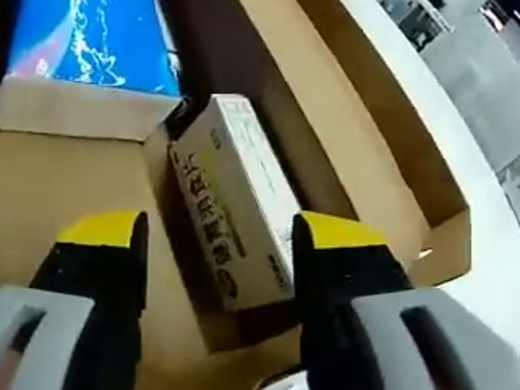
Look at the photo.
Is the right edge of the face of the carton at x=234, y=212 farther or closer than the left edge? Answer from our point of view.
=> closer
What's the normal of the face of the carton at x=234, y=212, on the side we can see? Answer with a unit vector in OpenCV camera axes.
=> x=-0.69, y=0.14, z=-0.71
